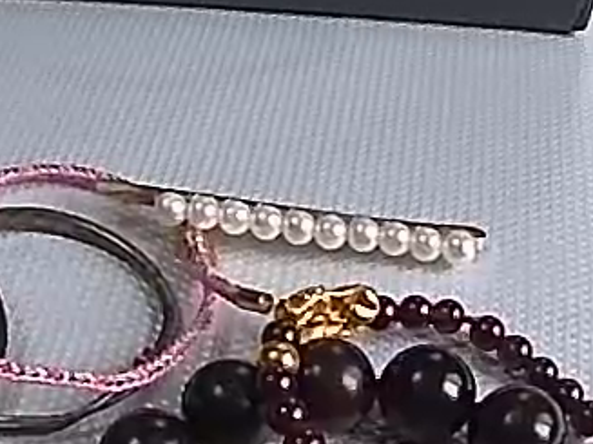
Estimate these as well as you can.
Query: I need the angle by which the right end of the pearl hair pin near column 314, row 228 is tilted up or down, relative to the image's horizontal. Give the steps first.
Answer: Ends: right column 482, row 250; left column 147, row 205
Result: 8 degrees down
